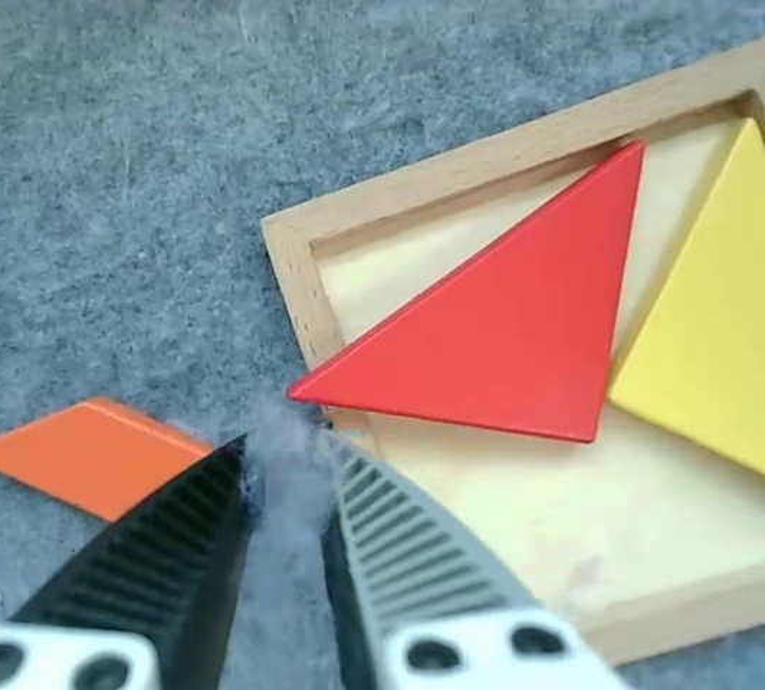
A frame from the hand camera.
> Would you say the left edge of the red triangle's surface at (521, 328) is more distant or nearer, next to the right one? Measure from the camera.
nearer
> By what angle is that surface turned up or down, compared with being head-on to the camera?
1 degree up
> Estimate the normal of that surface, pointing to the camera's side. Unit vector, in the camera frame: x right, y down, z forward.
(0.13, 0.01, -0.99)
